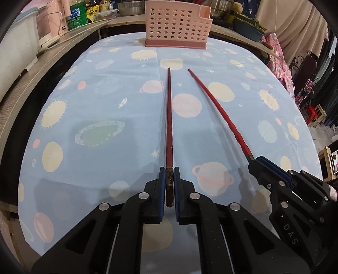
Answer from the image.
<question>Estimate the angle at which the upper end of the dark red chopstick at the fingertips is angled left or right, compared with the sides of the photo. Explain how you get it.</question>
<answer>Ends: upper x=169, y=67; lower x=169, y=207
Result: 0 degrees</answer>
